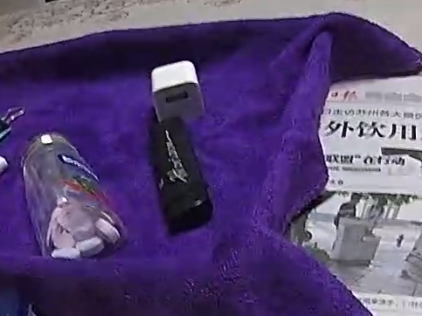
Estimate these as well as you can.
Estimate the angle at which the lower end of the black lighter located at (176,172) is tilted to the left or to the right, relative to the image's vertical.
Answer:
Right by 14°.
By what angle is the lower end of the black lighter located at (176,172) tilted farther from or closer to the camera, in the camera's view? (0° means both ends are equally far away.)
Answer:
Closer by 52°.
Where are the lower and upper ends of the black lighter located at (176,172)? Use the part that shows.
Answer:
(191,229) and (161,114)
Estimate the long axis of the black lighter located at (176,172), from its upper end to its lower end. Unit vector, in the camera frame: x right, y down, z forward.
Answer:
[0.20, 0.59, -0.79]
